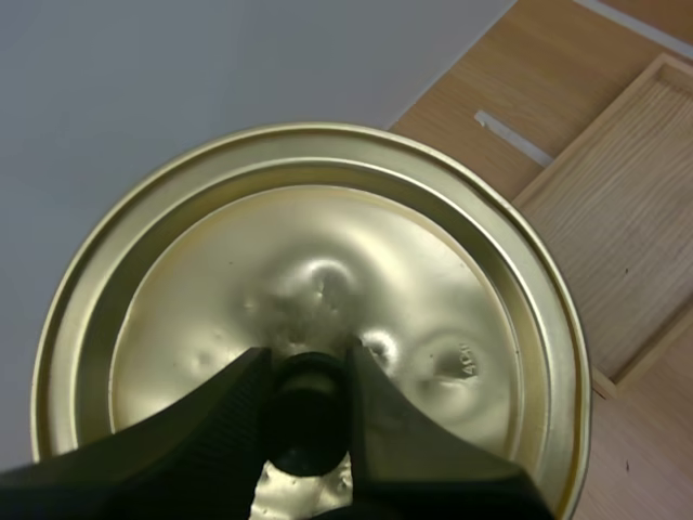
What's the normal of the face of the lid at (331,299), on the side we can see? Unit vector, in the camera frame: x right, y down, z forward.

(-0.01, 0.06, -1.00)

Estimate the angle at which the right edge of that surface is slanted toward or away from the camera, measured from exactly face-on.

3° toward the camera

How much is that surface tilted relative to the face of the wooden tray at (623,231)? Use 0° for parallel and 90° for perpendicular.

23°

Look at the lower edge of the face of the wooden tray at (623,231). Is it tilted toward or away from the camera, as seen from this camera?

toward the camera

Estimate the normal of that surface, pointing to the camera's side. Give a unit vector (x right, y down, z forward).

(-0.23, -0.26, -0.94)

